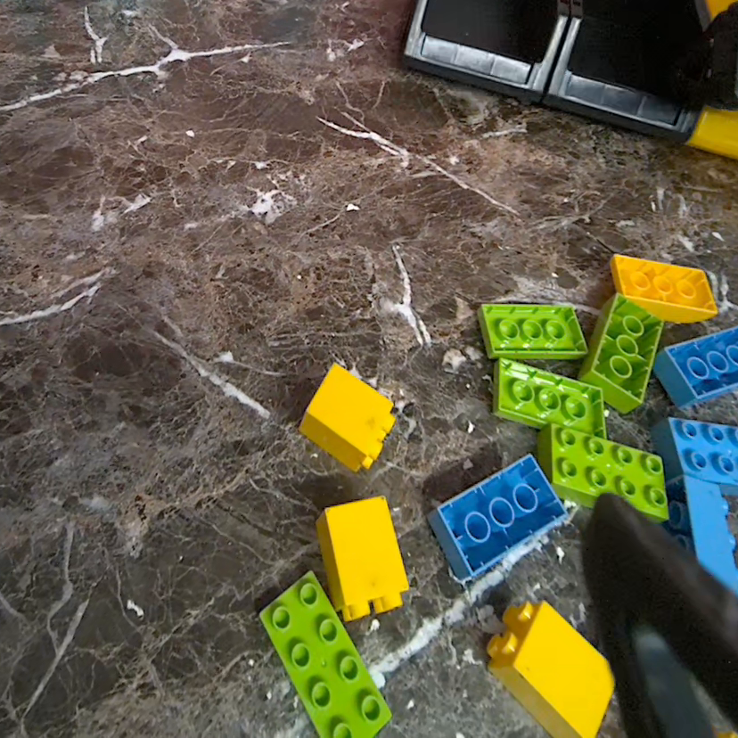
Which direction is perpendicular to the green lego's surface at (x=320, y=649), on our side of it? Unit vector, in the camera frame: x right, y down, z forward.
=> (0.22, -0.39, -0.89)
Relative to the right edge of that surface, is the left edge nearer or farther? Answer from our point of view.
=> Nearer.
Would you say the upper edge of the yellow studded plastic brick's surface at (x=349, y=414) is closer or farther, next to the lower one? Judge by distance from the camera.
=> Farther.
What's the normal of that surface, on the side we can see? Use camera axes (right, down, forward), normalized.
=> (0.24, -0.38, -0.89)
